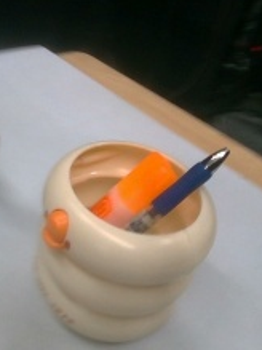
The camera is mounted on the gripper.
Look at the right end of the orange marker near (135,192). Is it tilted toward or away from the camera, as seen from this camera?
toward the camera

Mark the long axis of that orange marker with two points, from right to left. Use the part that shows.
(169,162) and (101,221)

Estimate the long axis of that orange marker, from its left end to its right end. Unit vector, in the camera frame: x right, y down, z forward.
(0.73, -0.66, -0.14)

